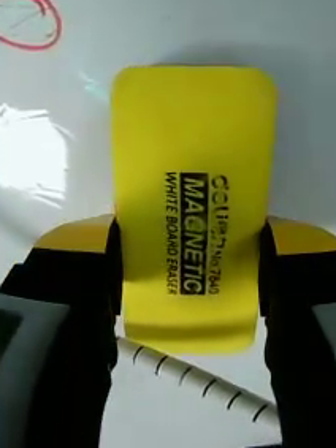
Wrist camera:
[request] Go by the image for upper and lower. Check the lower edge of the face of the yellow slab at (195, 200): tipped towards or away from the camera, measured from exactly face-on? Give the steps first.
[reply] Normal (right, down, forward): x=-0.09, y=0.44, z=-0.90
Result: Away
